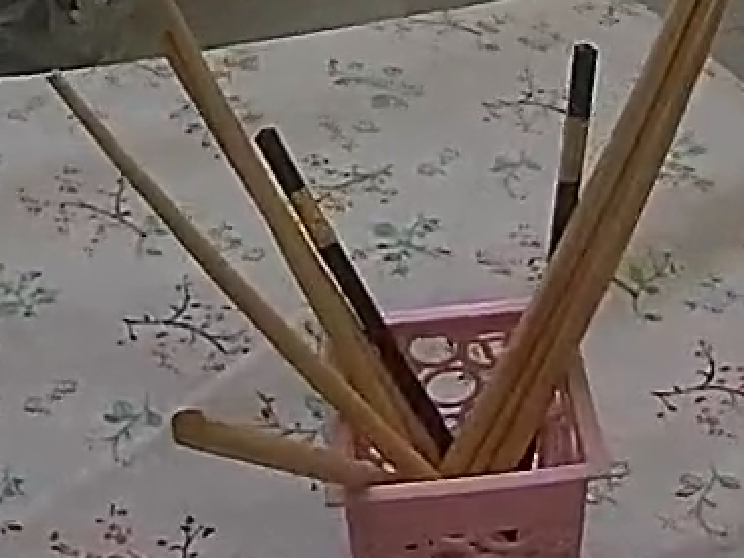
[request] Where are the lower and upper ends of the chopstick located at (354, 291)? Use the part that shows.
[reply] (447, 451) and (263, 128)
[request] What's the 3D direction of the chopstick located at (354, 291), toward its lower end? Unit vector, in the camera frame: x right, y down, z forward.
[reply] (0.47, 0.86, 0.18)
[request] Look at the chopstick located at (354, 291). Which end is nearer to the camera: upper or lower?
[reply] upper
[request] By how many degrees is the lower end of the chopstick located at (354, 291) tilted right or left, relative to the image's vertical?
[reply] right by 30 degrees
